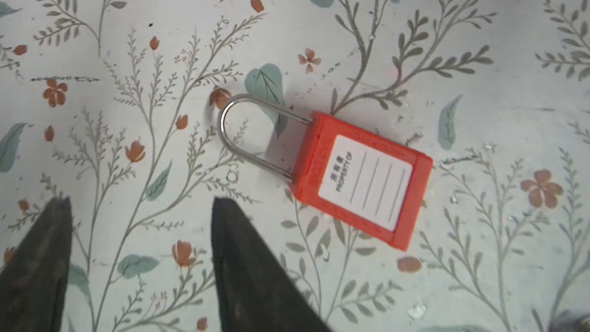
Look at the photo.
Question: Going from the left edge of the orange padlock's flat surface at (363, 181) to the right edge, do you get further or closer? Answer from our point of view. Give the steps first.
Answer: Normal (right, down, forward): (0.13, 0.18, -0.98)
Result: Further.

